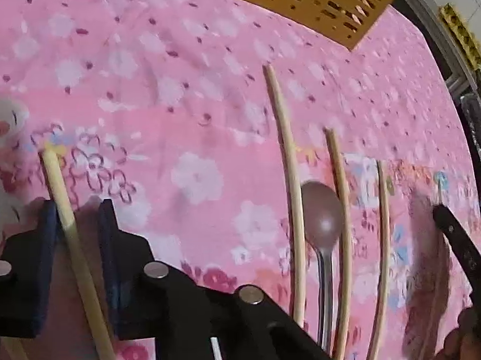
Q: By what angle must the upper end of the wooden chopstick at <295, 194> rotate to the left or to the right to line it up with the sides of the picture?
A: Turn it right by 6°
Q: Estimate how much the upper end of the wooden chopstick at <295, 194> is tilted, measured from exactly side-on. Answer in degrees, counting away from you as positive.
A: 17
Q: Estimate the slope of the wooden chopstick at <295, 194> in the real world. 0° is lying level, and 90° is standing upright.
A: 0°
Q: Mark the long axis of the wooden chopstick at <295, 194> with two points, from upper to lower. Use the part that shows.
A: <267, 63> and <296, 328>
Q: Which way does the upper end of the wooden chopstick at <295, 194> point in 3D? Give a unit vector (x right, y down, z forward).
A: x=-0.10, y=-0.94, z=0.32
